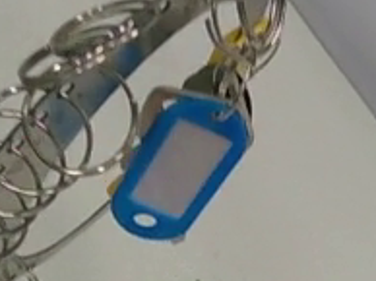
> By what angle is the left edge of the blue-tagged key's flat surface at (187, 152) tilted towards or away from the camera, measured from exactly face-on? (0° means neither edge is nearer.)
3 degrees towards the camera
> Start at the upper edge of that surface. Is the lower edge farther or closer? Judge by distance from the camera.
Farther
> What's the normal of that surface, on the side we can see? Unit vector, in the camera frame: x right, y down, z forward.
[0.05, 0.41, -0.91]
